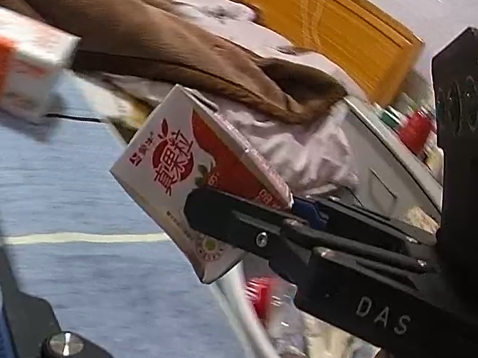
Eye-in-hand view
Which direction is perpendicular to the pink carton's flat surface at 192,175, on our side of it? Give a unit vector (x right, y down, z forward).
x=-0.10, y=0.22, z=-0.97
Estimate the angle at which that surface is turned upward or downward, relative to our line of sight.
downward by 13 deg
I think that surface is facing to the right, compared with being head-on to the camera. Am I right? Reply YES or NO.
NO
